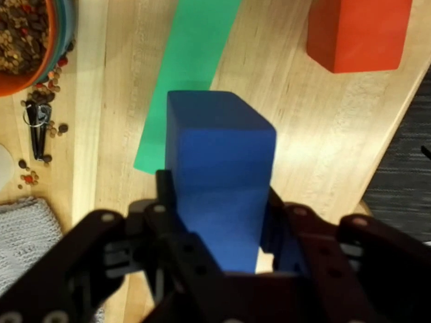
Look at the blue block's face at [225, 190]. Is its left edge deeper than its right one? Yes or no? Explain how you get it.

Normal (right, down, forward): x=0.15, y=0.39, z=-0.91
Result: no

